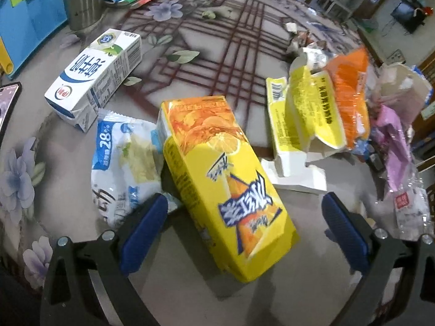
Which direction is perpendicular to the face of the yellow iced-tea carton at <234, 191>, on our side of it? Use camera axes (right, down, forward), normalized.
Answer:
[0.38, -0.43, -0.82]
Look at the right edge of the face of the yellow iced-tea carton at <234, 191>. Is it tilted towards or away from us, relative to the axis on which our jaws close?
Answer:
away from us
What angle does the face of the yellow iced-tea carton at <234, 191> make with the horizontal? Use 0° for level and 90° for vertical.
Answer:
13 deg
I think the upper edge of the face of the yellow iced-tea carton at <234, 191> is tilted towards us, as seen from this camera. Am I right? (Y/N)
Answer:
N
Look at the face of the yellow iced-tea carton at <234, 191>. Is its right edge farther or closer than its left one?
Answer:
farther
